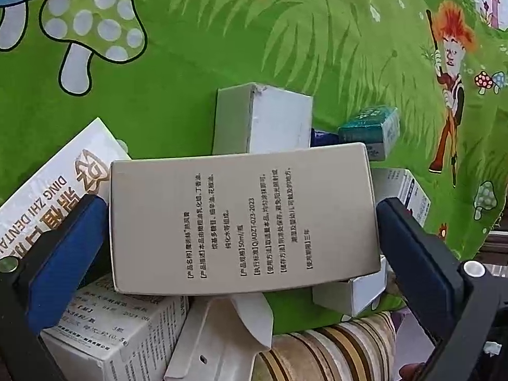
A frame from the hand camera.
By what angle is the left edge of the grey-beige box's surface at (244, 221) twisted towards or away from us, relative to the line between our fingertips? Away from us by 1 degree
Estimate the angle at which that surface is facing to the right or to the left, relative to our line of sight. To the right by 1 degree
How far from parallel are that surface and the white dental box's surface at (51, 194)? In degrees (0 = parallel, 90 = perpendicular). 54 degrees
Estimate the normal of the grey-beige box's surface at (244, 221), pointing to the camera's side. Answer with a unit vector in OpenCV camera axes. x=0.04, y=-0.13, z=-0.99
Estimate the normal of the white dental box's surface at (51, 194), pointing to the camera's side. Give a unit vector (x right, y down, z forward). x=0.80, y=-0.29, z=-0.52
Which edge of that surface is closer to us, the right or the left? The left edge
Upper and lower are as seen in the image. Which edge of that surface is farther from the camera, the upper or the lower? The upper edge
